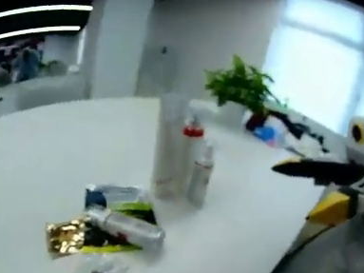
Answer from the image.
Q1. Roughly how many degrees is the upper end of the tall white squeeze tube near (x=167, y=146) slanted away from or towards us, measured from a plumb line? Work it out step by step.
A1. Ends: upper (x=175, y=94); lower (x=159, y=198)
Axis, lower to upper (right, down, forward): (0.17, -0.94, -0.29)
Up: (0.20, -0.93, -0.32)
Result: away from us by 2 degrees

